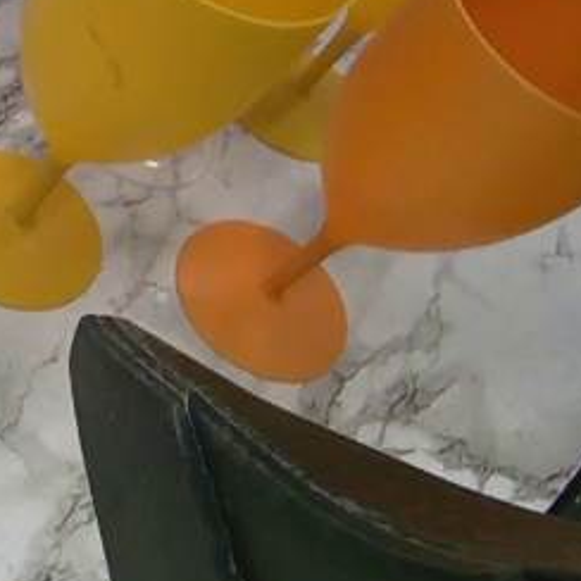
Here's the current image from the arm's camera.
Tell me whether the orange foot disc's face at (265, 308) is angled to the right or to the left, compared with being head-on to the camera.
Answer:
to the right
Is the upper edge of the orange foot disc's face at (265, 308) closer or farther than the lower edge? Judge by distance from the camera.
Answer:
farther
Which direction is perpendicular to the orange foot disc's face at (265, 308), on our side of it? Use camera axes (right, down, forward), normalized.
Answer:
(0.52, -0.49, -0.70)
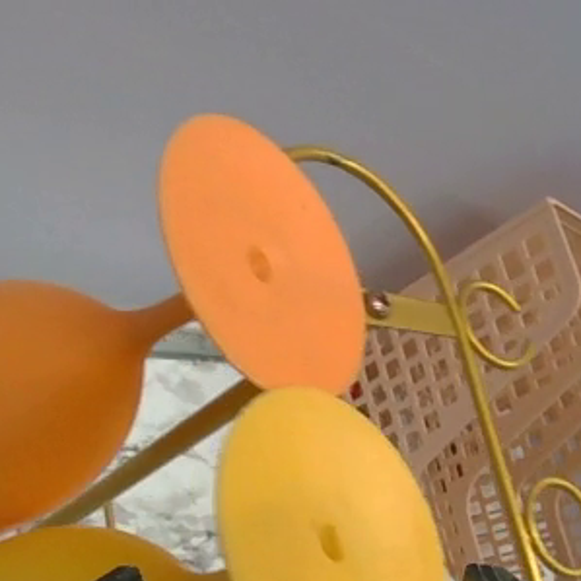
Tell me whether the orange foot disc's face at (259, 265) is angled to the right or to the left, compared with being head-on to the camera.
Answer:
to the right
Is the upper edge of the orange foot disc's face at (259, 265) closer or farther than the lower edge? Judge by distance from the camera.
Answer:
farther
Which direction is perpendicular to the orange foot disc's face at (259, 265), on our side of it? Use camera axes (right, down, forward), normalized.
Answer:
(0.75, -0.41, -0.52)
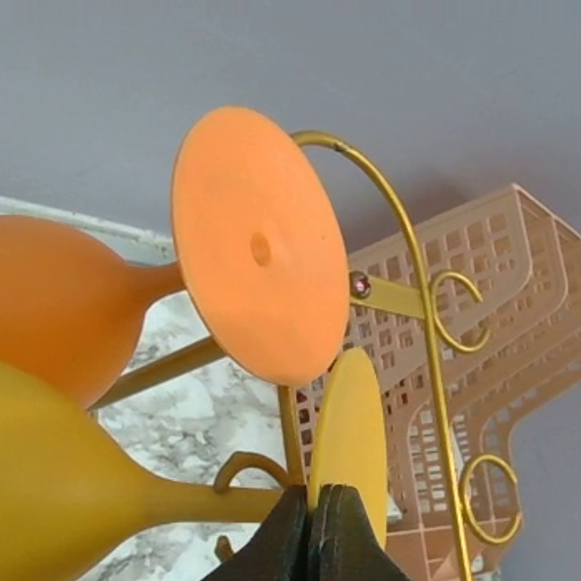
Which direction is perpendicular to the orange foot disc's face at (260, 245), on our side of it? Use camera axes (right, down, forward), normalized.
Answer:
(0.79, -0.28, -0.55)
